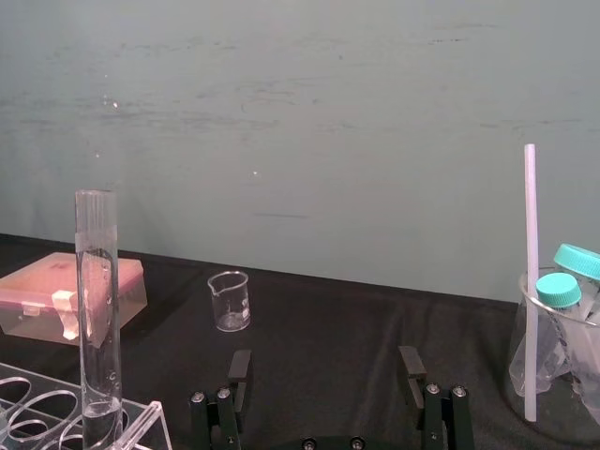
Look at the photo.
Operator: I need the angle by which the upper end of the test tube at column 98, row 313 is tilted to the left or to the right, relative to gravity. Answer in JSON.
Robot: {"direction": "right", "degrees": 13}
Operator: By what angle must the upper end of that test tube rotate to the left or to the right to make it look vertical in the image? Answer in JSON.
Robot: {"turn": "right", "degrees": 2}
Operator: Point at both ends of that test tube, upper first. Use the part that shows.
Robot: column 94, row 191 and column 102, row 448
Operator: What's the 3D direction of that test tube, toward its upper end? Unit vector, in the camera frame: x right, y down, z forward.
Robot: (0.01, -1.00, -0.05)
